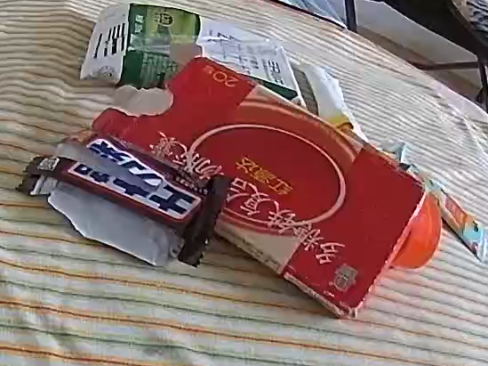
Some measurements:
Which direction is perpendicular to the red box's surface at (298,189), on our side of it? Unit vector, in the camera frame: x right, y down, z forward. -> [0.08, -0.41, -0.91]
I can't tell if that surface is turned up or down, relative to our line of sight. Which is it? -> Up.
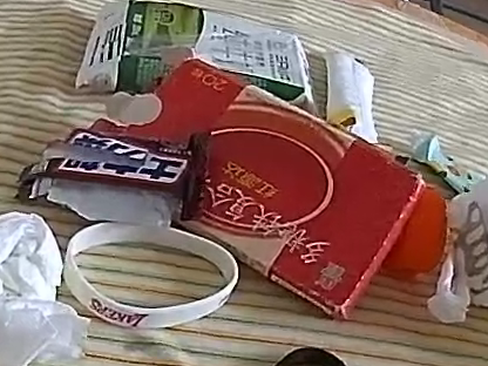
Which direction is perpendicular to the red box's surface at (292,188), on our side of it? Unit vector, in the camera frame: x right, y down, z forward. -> [-0.06, -0.42, -0.91]
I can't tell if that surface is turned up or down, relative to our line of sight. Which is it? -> Up.
